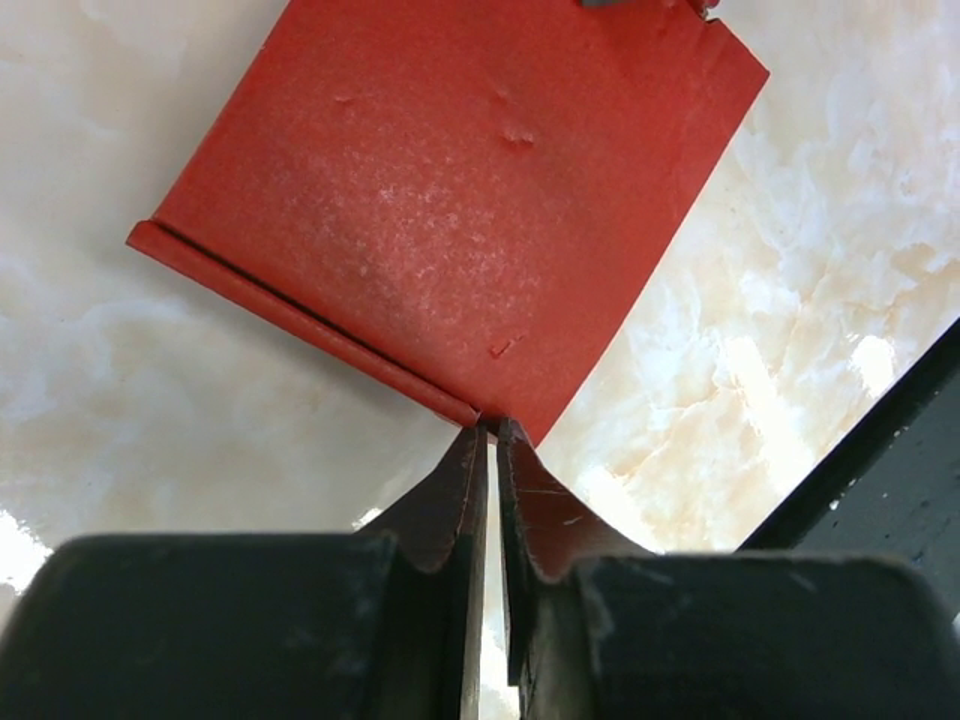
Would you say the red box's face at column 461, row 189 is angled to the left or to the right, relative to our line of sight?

right

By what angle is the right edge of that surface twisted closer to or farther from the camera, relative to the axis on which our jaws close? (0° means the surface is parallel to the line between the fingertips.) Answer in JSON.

{"direction": "farther", "degrees": 25}

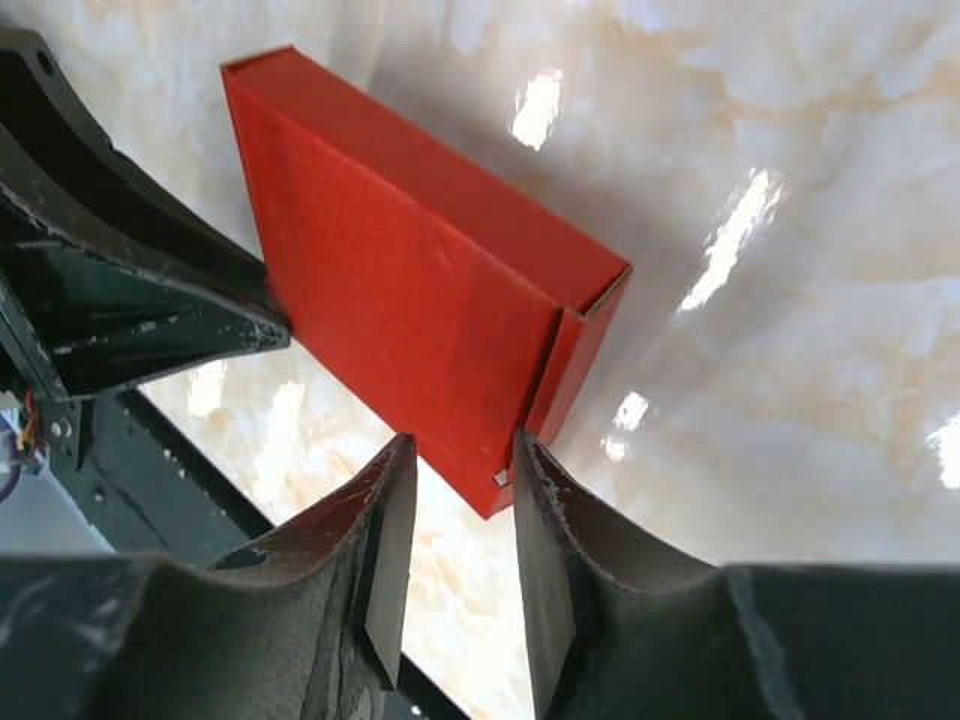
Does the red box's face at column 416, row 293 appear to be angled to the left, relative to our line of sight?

yes

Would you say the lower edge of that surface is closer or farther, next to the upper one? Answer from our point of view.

farther

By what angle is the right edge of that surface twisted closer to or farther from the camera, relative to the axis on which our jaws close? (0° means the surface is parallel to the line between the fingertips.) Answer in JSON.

{"direction": "closer", "degrees": 41}

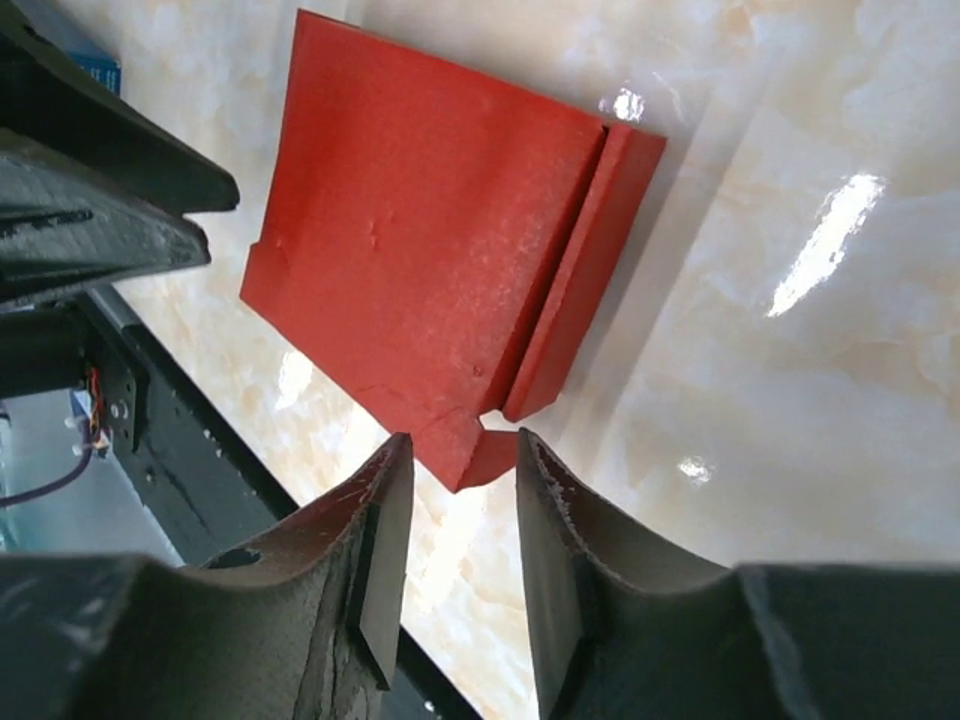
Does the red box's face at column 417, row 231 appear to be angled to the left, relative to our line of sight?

yes

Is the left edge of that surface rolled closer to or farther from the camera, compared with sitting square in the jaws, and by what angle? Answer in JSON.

{"direction": "farther", "degrees": 39}

